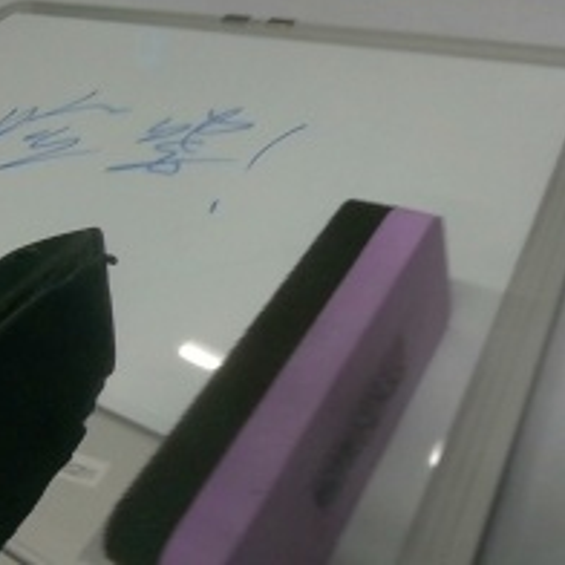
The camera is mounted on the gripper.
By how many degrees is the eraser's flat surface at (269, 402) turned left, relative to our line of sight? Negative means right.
13
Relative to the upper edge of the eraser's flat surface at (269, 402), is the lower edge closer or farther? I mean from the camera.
Closer
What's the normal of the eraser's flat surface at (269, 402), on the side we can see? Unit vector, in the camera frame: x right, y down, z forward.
x=-0.18, y=-0.68, z=-0.72
